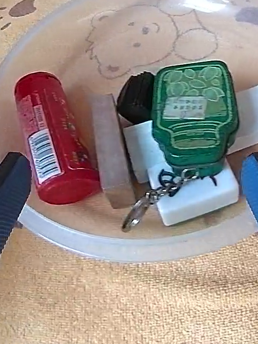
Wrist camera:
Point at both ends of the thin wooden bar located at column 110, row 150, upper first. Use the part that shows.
column 99, row 92 and column 122, row 209
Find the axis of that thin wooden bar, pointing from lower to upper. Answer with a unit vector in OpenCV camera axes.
[-0.19, -0.87, 0.46]
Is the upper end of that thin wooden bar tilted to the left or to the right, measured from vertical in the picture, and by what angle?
to the left by 11°
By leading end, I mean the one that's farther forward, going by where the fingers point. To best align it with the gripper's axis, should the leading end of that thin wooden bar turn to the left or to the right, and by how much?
turn it to the right by 14°
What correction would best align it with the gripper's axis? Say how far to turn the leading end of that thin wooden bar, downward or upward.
turn it downward by 30°
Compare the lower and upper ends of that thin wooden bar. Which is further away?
the upper end
